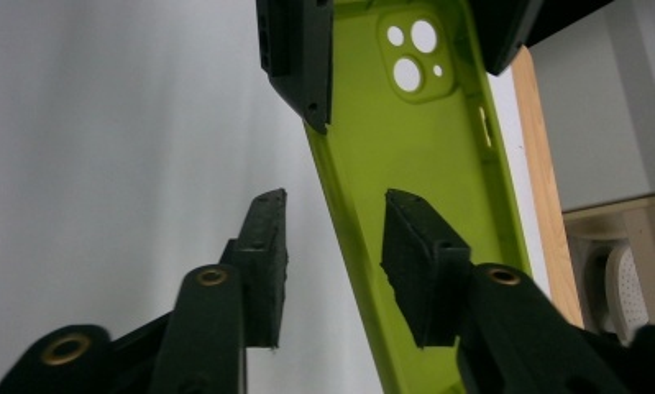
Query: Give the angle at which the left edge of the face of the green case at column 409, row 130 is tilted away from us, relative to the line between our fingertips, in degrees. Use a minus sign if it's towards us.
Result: -21
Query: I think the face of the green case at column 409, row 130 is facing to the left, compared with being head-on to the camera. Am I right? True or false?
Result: False.
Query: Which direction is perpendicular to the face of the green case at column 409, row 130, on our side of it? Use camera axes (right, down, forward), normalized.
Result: (0.41, -0.03, -0.91)
